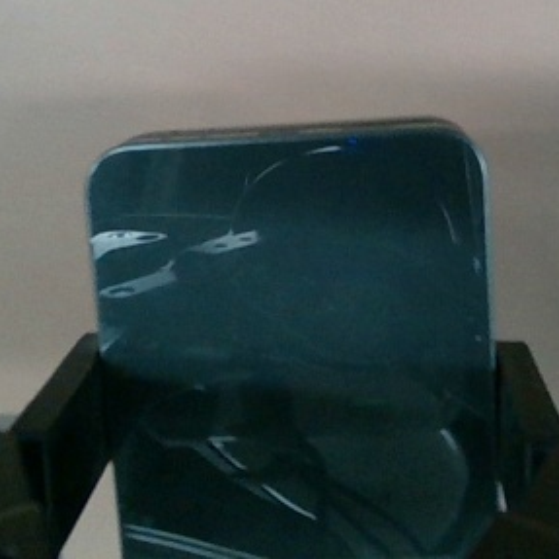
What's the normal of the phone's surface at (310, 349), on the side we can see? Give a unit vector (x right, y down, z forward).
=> (-0.21, 0.33, -0.92)
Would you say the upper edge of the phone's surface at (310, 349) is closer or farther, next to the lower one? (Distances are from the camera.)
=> closer
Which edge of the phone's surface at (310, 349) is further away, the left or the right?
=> the left edge
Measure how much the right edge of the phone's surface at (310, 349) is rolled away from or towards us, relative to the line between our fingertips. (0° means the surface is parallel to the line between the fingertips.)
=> towards us by 7°
